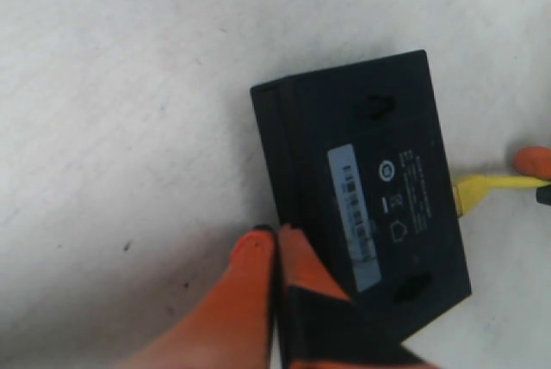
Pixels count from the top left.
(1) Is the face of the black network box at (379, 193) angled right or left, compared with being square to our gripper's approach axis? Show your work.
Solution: Normal (right, down, forward): (0.52, 0.03, -0.85)
Fingers: (0.00, -0.44, 0.90)
Result: Right
